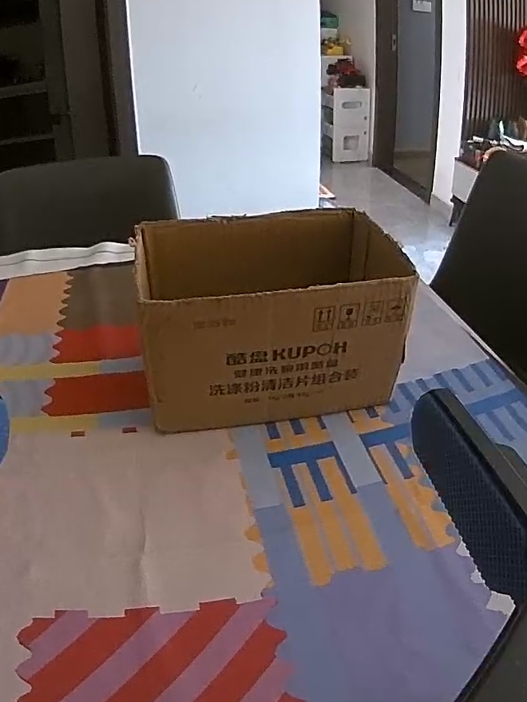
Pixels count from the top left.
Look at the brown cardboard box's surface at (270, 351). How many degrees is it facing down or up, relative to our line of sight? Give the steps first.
Normal (right, down, forward): x=0.18, y=0.64, z=-0.75
Result: down by 41°
